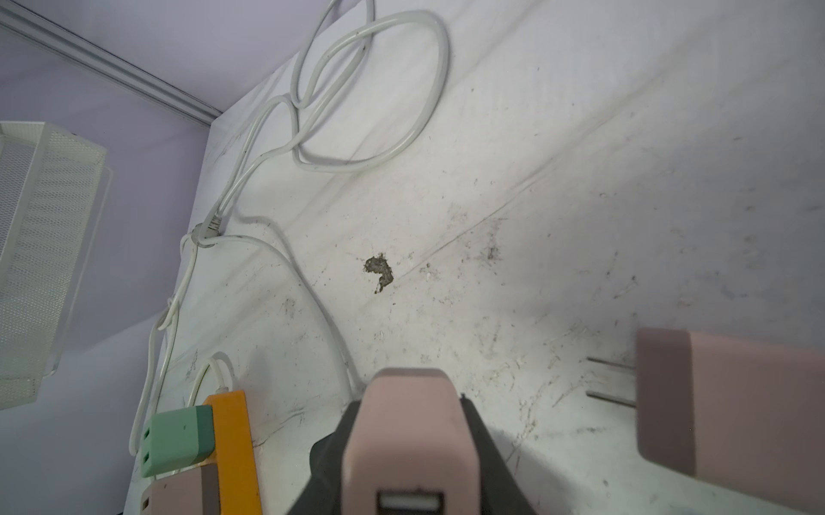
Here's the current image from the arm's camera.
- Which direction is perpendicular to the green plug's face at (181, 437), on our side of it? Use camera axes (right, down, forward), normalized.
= [0.66, -0.66, -0.34]
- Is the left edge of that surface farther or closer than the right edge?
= Closer.
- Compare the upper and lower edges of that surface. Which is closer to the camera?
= The lower edge.
